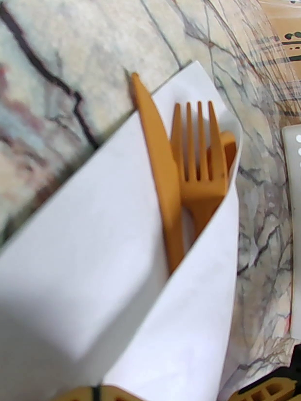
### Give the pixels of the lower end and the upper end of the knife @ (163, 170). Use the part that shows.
(180, 272) and (140, 71)

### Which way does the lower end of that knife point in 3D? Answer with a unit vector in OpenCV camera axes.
(0.18, 0.98, -0.01)

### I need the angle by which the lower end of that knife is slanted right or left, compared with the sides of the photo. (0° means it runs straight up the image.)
11° right

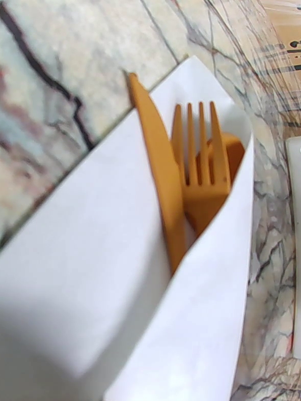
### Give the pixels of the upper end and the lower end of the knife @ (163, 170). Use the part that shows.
(138, 71) and (183, 271)

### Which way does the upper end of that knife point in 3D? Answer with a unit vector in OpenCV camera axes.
(-0.21, -0.97, -0.13)

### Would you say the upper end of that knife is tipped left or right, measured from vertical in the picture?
Left

